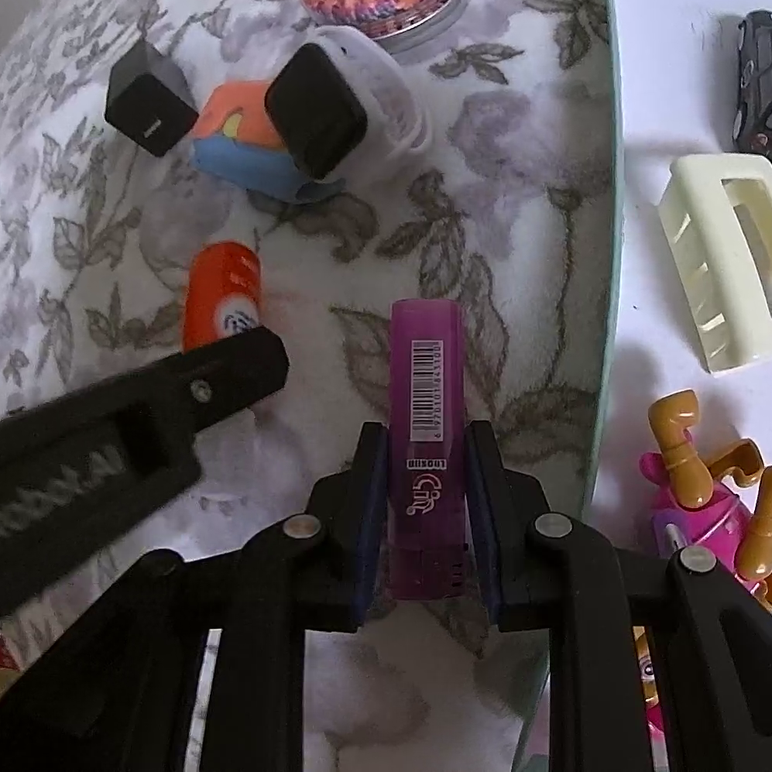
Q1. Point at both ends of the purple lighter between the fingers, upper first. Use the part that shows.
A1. (423, 299) and (430, 599)

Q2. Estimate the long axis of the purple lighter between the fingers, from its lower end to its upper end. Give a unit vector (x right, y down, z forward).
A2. x=-0.01, y=-0.99, z=0.13

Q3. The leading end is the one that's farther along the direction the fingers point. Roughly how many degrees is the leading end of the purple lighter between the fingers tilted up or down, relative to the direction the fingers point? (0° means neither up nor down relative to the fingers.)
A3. 59° up

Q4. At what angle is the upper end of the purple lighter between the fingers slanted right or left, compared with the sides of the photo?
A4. 1° left

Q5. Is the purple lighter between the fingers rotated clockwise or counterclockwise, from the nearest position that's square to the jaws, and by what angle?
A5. 2° counterclockwise

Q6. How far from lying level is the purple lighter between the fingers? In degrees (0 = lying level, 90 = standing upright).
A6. 2°

